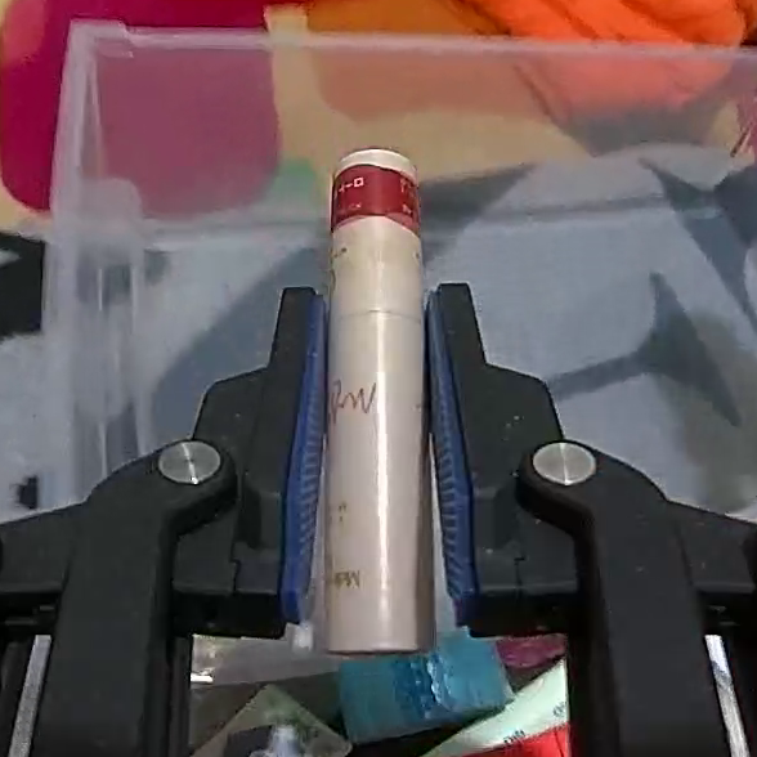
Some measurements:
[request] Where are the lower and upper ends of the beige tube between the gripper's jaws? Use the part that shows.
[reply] (377,653) and (374,149)
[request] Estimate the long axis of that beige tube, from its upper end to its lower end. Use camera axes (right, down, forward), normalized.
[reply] x=0.01, y=0.88, z=-0.48
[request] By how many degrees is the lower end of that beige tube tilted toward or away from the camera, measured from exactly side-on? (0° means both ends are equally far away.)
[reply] 30 degrees toward.
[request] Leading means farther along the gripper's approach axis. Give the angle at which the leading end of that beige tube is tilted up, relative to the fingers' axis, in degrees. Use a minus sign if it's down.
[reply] 26
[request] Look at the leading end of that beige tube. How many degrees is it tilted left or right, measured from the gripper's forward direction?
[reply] 0 degrees.
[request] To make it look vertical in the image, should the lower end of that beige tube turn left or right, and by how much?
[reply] 0 degrees.
